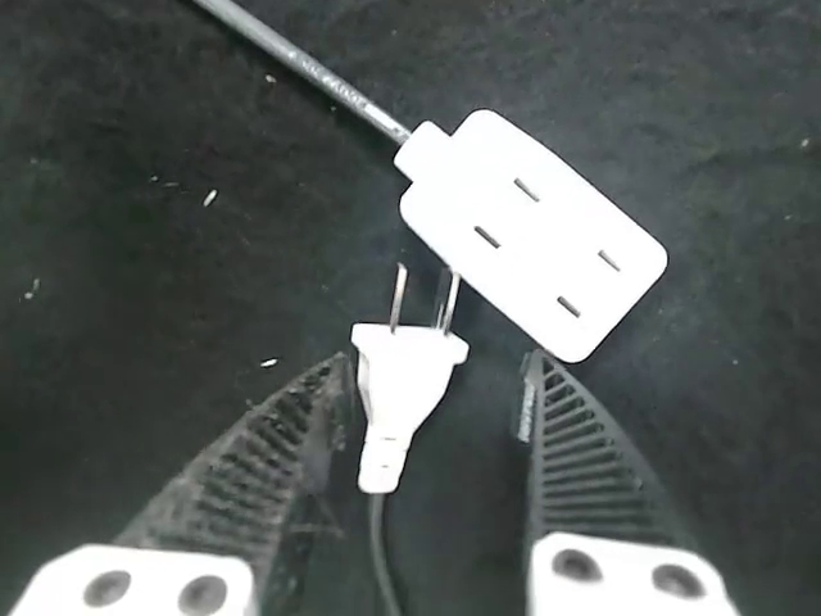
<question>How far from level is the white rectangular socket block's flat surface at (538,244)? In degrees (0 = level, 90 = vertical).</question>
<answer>5°</answer>
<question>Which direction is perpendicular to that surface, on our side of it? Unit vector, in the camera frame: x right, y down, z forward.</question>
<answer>x=-0.08, y=0.01, z=-1.00</answer>
